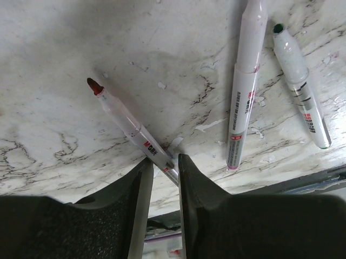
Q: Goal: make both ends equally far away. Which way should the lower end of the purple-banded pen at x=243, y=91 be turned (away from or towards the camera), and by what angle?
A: Turn it towards the camera by 53 deg
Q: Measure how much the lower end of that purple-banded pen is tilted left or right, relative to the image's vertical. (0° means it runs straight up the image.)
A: Left by 9 deg
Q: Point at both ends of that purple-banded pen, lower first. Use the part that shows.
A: x=231, y=169 and x=257, y=0
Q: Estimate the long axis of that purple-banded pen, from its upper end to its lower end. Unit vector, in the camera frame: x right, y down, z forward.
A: x=0.16, y=0.56, z=0.81
